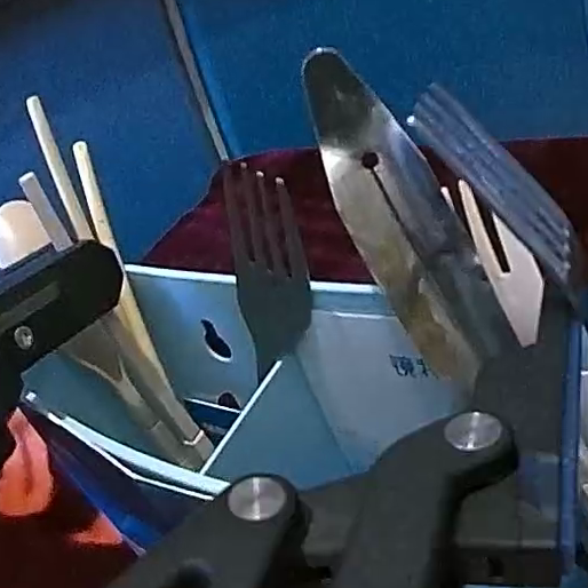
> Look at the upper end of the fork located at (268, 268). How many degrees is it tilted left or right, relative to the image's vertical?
left by 11°
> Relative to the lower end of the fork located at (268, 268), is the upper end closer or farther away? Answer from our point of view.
closer
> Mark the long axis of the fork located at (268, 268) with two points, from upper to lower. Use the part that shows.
(250, 161) and (291, 375)
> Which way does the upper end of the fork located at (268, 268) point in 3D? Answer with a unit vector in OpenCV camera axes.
[-0.14, -0.84, -0.52]
